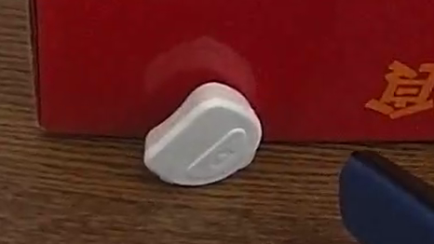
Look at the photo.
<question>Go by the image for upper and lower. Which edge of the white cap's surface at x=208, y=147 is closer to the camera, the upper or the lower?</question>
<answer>The upper edge.</answer>
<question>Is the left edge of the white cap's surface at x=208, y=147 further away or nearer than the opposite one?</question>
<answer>Nearer.</answer>
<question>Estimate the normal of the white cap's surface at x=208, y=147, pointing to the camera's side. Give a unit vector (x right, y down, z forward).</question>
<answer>[0.23, 0.66, -0.72]</answer>
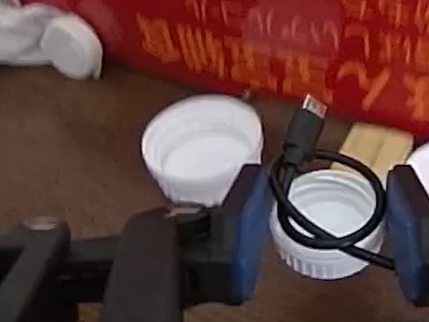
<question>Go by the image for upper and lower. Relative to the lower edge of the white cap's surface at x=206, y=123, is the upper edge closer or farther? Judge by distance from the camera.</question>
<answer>Farther.</answer>
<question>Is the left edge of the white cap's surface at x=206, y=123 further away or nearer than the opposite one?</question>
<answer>Further away.</answer>
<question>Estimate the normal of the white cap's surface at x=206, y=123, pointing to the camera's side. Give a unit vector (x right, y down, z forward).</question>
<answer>[-0.17, -0.63, -0.75]</answer>
